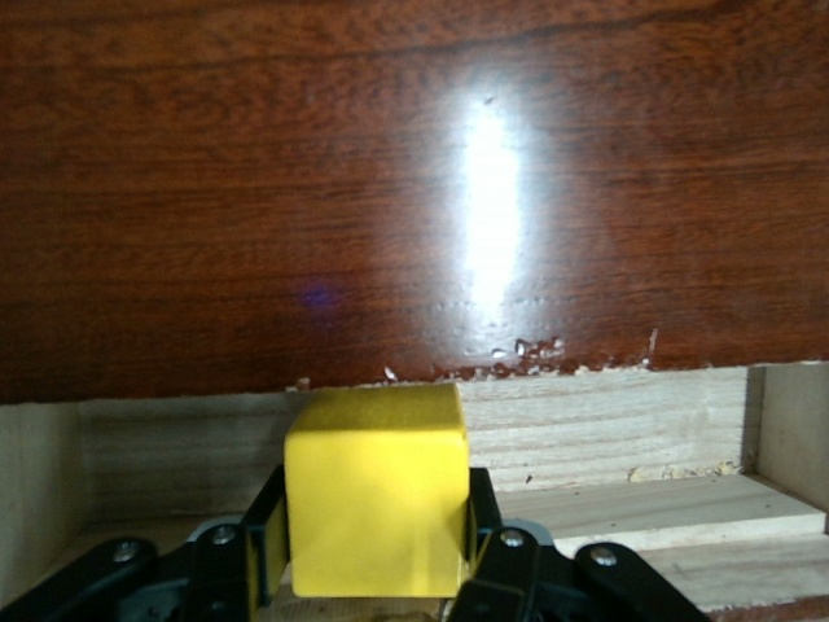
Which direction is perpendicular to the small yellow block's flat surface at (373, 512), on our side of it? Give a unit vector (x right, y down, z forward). x=0.00, y=0.11, z=-0.99
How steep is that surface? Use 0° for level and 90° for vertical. 7 degrees.
